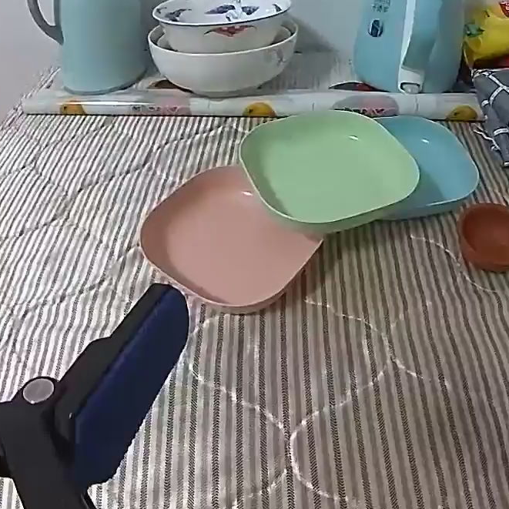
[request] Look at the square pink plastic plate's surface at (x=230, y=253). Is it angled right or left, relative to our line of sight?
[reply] Left.
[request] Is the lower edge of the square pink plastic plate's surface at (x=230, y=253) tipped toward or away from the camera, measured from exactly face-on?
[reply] Toward.
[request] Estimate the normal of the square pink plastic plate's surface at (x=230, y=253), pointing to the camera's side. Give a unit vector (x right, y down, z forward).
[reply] [-0.11, -0.60, -0.80]
